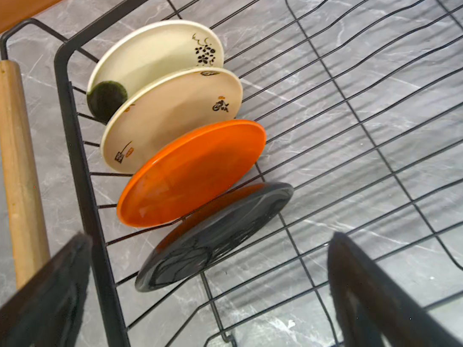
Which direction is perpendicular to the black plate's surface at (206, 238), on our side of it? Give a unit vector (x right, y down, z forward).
(0.49, 0.81, -0.33)

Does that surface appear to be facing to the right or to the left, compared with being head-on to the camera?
right

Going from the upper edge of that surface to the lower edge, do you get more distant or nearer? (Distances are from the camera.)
more distant

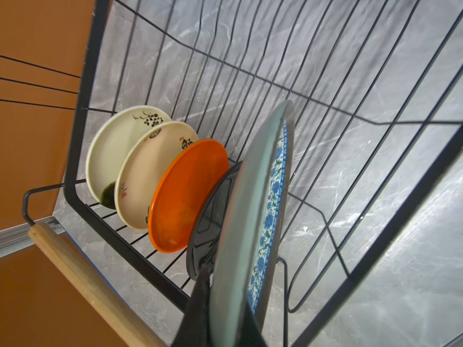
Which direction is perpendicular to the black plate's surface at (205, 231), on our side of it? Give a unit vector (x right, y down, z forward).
(0.80, 0.36, -0.47)

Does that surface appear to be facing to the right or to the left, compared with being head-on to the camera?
right

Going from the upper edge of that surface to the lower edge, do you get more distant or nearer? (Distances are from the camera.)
more distant

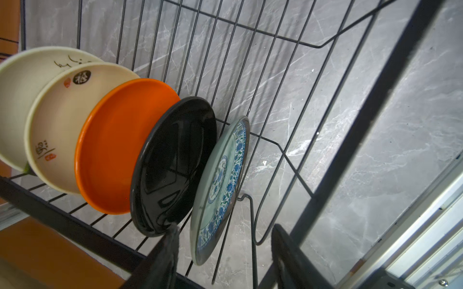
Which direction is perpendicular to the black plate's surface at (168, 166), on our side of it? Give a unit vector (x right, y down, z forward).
(0.93, 0.28, -0.26)

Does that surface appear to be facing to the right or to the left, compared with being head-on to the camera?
right

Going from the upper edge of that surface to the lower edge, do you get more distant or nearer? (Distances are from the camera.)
more distant

